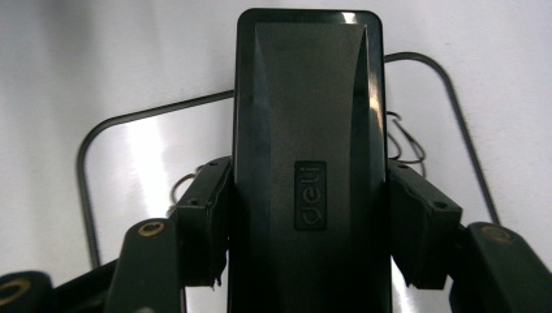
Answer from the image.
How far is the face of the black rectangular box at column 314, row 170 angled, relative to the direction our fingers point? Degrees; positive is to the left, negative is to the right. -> 1
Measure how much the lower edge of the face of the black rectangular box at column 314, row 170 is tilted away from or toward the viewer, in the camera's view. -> toward the viewer by 2 deg
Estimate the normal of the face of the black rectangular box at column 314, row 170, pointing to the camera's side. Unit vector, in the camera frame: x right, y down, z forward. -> (-0.01, -0.08, -1.00)
